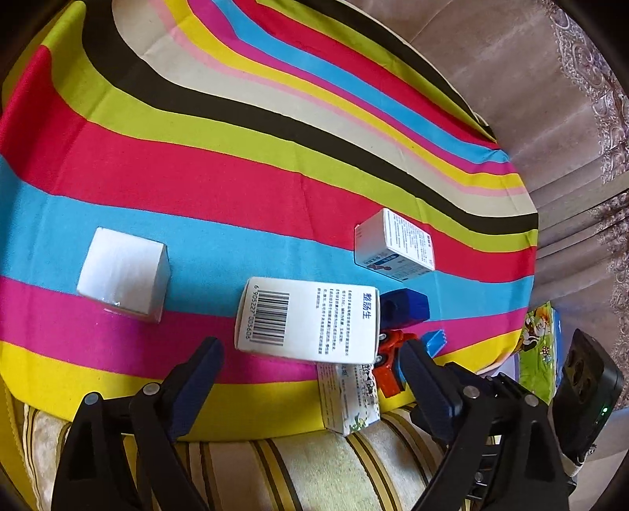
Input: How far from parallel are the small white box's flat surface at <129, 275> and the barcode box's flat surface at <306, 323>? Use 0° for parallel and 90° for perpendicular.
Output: 29 degrees.
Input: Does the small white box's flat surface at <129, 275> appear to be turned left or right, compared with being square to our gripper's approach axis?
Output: Right.
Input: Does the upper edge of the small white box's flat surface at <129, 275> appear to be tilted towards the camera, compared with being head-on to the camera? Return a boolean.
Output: False
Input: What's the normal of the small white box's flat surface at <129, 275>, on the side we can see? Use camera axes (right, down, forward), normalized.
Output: x=0.50, y=-0.31, z=-0.81
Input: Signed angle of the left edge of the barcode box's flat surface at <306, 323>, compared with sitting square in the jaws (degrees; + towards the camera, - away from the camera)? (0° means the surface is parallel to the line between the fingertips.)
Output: 0
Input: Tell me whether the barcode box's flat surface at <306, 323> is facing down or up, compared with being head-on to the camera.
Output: Up.
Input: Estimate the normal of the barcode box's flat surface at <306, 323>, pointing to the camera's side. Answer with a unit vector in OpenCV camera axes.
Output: x=0.03, y=-0.44, z=-0.90
